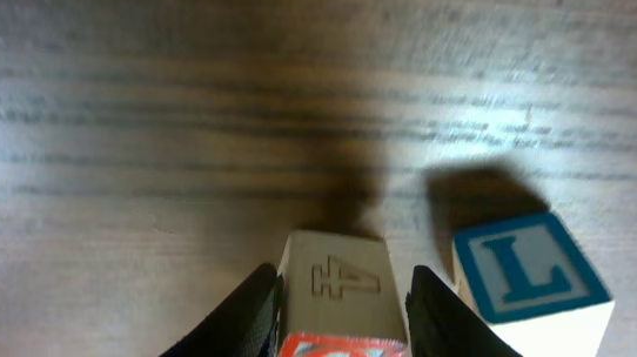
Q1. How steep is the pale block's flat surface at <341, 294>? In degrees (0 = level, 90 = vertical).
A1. 88°

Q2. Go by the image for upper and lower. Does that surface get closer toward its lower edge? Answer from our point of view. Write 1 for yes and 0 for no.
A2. 1

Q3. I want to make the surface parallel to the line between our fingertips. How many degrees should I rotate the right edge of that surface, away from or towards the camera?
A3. Turn it towards the camera by 12°

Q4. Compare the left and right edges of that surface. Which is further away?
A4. The right edge

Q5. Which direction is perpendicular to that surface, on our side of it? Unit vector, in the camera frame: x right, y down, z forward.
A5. (0.18, -0.78, -0.60)

